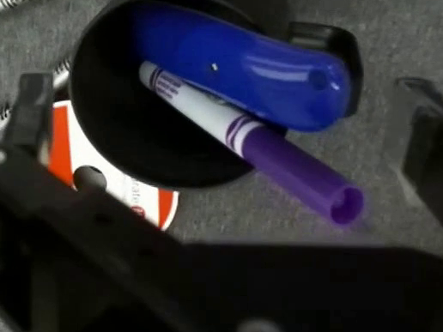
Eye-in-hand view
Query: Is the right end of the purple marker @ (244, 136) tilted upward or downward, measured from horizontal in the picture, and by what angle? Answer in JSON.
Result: {"direction": "down", "degrees": 34}
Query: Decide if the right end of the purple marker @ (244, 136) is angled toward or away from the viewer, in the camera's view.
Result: toward
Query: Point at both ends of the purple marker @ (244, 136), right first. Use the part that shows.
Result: (360, 213) and (140, 67)
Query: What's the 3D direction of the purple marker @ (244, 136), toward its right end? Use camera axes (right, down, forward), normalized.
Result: (0.57, 0.43, -0.70)
